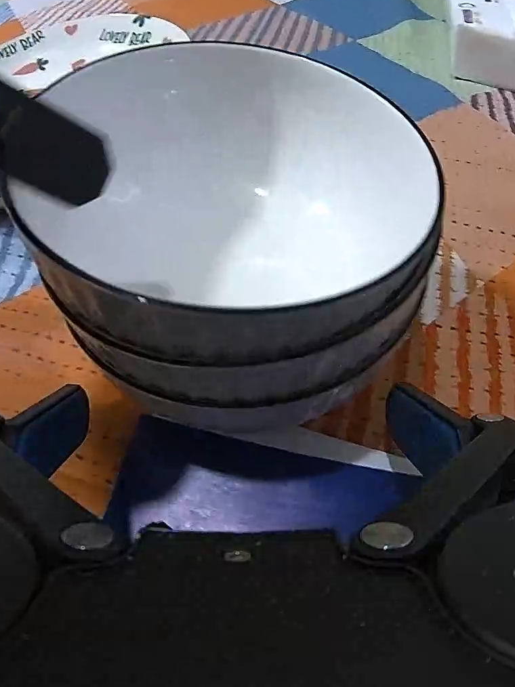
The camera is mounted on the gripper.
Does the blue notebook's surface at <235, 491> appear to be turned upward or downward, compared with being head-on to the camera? up
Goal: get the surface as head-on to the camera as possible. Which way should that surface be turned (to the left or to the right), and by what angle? turn it 3° right
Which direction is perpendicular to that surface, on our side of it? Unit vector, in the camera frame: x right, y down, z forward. (-0.02, -0.53, -0.85)
